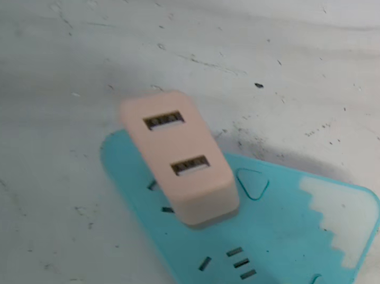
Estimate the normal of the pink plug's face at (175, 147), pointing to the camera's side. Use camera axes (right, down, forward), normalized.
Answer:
x=-0.09, y=-0.41, z=-0.91
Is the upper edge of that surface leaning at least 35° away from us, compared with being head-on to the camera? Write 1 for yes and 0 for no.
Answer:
0
